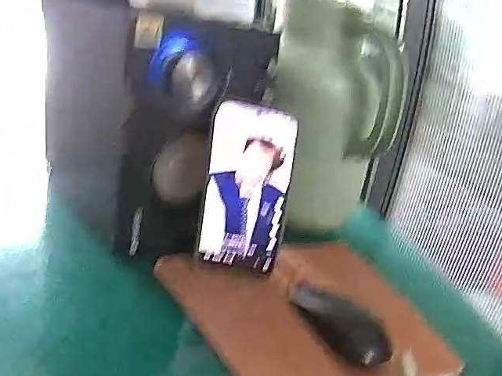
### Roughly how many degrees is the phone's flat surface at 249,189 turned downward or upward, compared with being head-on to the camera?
14° downward

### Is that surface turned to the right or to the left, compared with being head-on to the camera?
To the right

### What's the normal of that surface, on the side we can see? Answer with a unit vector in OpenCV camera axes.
(0.18, 0.23, -0.96)

